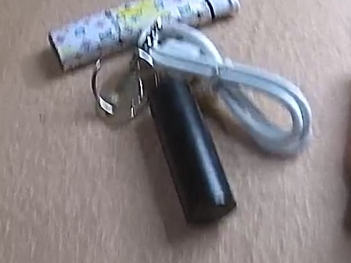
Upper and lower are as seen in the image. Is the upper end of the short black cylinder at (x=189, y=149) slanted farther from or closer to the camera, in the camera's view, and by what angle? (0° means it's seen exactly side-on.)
Farther by 31 deg
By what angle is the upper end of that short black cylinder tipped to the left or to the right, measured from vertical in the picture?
Left by 20 deg
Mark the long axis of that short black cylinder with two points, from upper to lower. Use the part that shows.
(x=163, y=77) and (x=215, y=221)
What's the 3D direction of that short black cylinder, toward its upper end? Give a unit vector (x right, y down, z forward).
[-0.28, -0.79, 0.54]
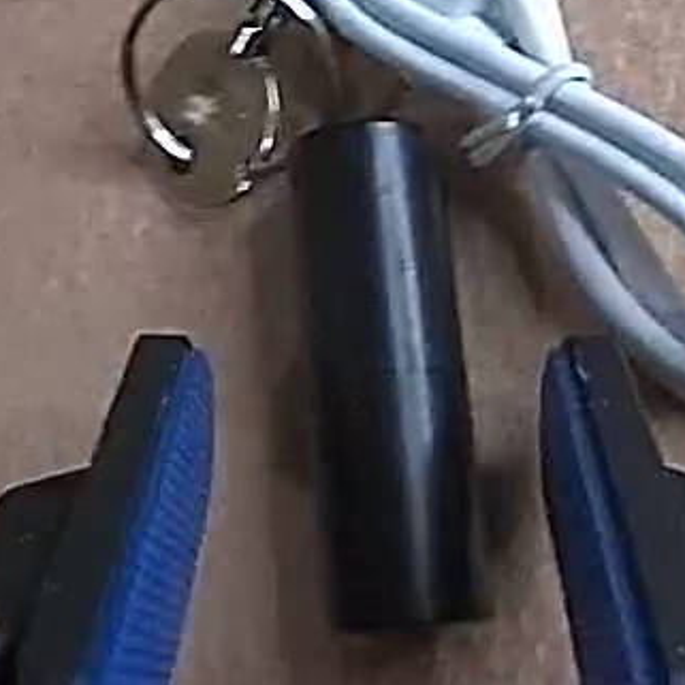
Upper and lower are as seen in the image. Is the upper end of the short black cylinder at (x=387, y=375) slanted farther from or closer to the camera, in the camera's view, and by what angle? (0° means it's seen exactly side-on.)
Farther by 8 deg
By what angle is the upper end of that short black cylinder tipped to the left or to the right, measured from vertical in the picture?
Left by 6 deg
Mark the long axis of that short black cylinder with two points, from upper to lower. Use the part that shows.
(x=360, y=120) and (x=414, y=629)
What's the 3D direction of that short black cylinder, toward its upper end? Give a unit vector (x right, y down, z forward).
[-0.10, -0.98, 0.17]
